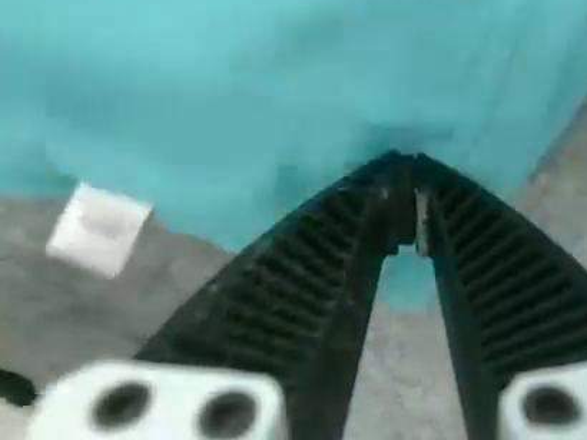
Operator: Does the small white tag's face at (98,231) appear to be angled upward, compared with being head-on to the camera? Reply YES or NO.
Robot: NO
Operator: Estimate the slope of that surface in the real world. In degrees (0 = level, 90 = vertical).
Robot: 2 deg
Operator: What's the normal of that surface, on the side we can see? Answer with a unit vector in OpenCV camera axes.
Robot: x=-0.21, y=0.67, z=-0.71
